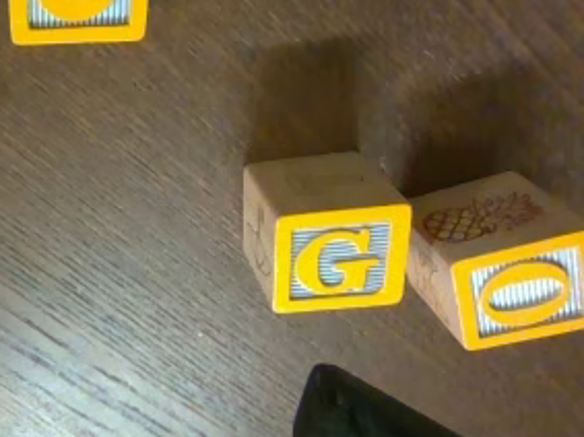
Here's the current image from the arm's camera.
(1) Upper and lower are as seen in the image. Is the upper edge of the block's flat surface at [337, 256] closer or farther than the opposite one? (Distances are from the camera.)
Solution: Closer
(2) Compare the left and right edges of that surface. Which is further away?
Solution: The right edge
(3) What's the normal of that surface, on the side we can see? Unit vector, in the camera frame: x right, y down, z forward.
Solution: x=0.28, y=0.49, z=-0.82
